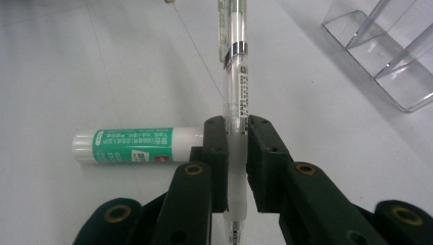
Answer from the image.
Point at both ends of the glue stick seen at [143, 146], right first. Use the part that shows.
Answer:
[203, 144] and [73, 147]
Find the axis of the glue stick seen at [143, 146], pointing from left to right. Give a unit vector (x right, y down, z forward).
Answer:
(1.00, -0.03, 0.02)
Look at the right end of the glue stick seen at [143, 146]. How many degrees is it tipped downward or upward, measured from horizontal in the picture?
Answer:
Upward by 2 degrees.
